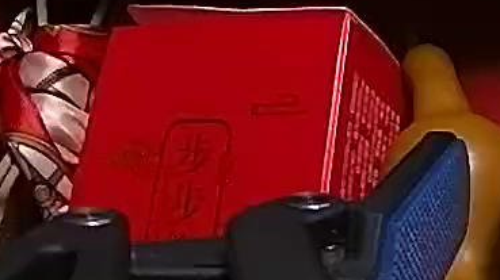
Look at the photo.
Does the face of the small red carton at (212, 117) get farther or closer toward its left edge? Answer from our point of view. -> Farther
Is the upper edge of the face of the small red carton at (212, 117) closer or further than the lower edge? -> Further
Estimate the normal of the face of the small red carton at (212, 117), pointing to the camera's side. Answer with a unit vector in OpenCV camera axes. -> (-0.48, -0.36, -0.80)
